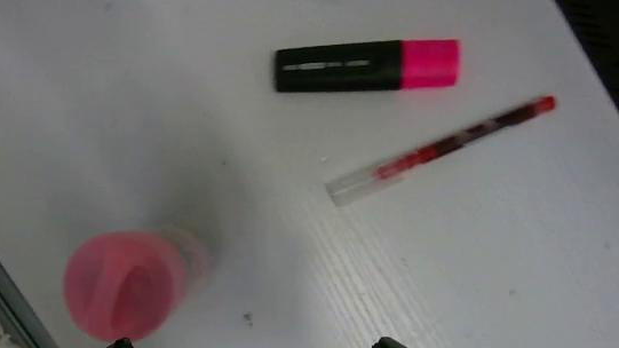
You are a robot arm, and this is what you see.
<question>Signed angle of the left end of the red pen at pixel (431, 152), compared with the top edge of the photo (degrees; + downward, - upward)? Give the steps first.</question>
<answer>Ends: left (330, 196); right (555, 98)
Result: 23</answer>
